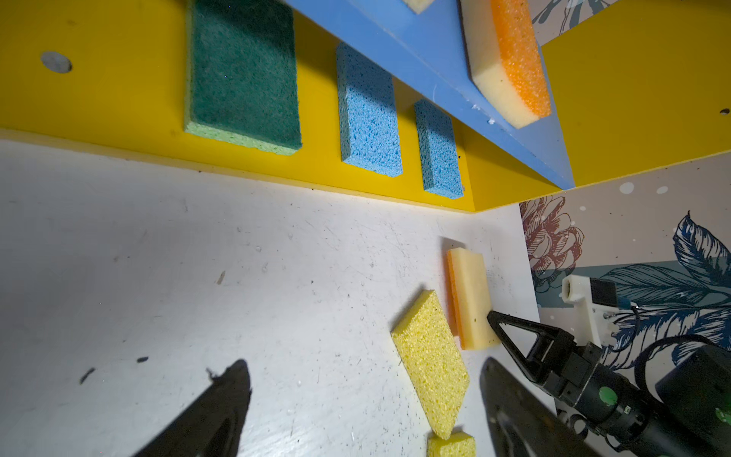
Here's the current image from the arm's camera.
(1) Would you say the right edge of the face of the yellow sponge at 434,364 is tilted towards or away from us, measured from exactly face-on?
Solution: away from us
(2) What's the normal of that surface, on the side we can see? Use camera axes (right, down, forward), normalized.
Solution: x=0.68, y=-0.19, z=-0.70
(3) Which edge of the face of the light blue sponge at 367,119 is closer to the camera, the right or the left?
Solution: the left edge
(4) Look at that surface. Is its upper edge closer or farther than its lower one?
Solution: farther
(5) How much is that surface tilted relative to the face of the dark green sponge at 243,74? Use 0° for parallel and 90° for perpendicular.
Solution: 1°
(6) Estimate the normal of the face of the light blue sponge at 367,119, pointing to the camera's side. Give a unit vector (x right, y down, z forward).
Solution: x=0.68, y=-0.18, z=-0.71
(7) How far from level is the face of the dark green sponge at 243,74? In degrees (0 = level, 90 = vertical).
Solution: 1°
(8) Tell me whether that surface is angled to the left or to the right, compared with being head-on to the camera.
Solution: to the right
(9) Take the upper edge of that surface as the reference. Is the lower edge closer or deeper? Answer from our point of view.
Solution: closer
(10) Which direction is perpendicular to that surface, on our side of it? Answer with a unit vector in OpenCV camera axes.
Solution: x=0.68, y=-0.16, z=-0.71
